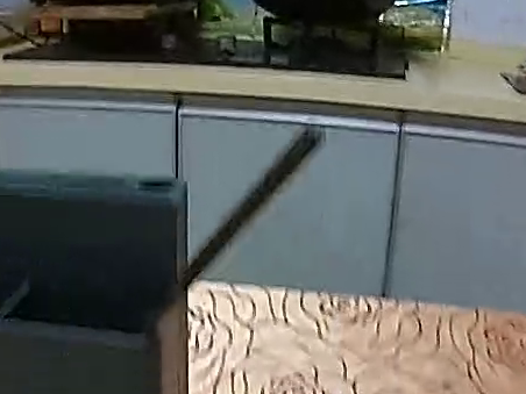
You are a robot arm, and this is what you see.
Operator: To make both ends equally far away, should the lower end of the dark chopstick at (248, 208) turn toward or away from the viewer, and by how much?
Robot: turn it toward the viewer by 36 degrees
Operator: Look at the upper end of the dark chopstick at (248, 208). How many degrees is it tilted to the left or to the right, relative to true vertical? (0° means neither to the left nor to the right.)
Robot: to the right by 34 degrees
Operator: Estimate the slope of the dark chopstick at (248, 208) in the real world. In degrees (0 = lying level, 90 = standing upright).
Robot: 51 degrees
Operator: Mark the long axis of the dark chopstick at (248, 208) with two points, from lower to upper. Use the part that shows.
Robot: (177, 288) and (319, 129)
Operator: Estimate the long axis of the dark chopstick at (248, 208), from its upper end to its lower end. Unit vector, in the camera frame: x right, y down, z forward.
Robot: x=-0.56, y=0.62, z=0.55
